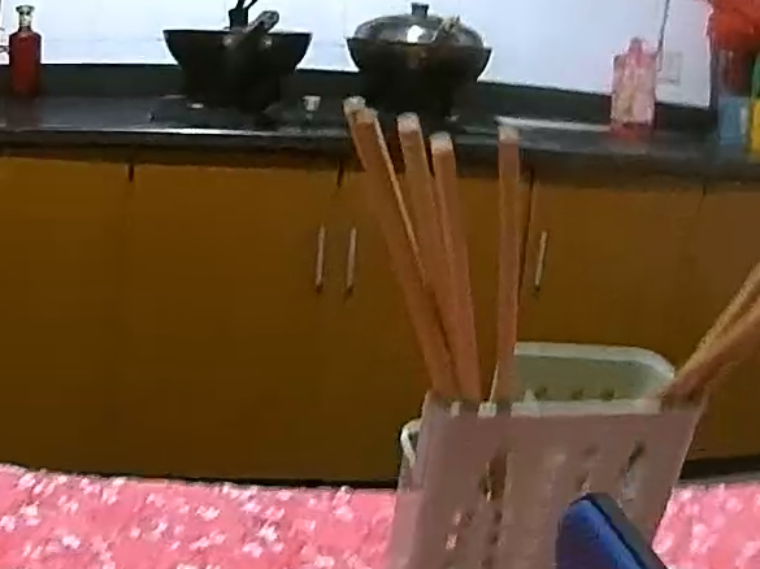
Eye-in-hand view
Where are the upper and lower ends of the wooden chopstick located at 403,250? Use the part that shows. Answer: 355,101 and 447,400
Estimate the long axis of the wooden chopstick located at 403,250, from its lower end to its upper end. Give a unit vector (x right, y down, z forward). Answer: (-0.28, -0.86, -0.44)
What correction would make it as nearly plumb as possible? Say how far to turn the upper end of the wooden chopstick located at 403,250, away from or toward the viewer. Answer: turn it 13° away from the viewer
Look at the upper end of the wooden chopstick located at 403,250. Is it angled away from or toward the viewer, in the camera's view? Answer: toward the viewer
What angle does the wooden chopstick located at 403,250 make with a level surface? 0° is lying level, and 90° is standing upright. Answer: 65°
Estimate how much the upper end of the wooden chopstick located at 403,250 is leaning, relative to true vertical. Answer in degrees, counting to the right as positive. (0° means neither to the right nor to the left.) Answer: -22
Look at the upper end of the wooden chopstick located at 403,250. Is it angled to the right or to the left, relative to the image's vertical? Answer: to the left
